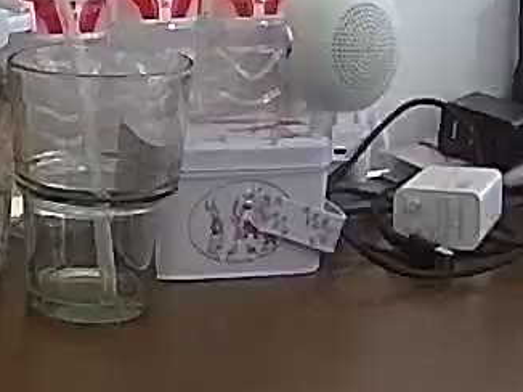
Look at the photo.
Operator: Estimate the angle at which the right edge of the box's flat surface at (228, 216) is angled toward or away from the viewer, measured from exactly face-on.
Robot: 22 degrees away from the viewer
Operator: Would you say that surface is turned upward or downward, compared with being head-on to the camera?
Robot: downward
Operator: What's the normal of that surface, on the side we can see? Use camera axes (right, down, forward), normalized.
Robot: (0.40, 0.16, -0.90)
